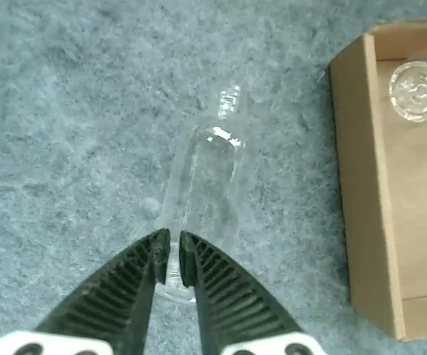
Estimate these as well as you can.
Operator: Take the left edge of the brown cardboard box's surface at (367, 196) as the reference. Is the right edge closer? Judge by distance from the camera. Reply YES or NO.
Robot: YES
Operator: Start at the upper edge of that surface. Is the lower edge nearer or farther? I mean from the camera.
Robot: Farther.
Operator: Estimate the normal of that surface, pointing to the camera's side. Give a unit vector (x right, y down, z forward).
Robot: [-0.99, 0.11, -0.11]
